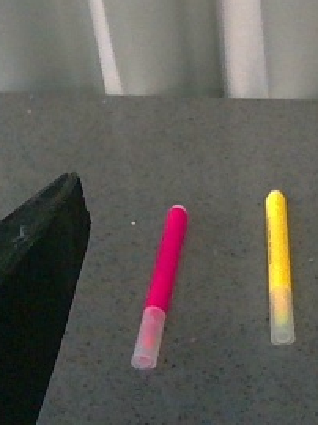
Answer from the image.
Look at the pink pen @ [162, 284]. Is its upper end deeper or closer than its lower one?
Deeper
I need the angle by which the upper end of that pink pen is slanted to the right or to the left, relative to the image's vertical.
13° to the right
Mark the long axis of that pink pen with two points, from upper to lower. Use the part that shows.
[180, 205] and [141, 369]
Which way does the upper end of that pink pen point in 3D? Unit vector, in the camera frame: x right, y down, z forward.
x=0.18, y=-0.70, z=0.69
